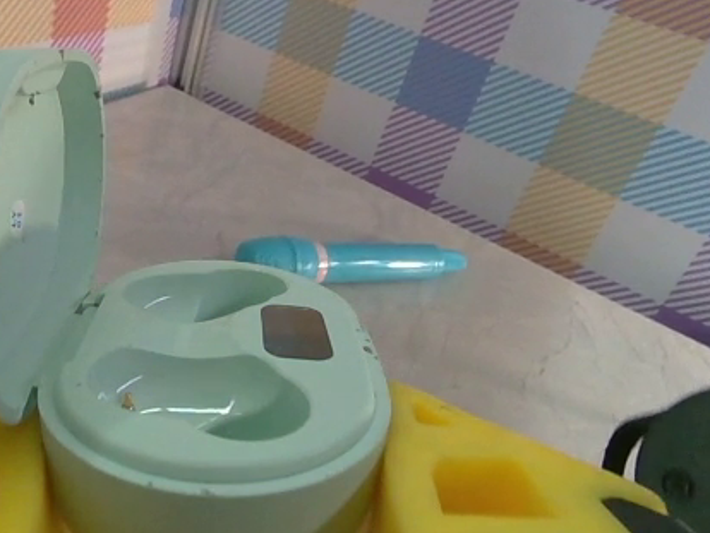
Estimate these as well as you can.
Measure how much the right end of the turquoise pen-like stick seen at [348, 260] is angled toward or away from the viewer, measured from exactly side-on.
42° away from the viewer
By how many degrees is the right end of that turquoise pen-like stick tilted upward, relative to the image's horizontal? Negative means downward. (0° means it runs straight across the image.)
-4
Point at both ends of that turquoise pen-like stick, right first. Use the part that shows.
[467, 267] and [236, 253]
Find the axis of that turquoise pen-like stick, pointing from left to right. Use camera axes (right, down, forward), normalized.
x=0.75, y=0.04, z=0.66
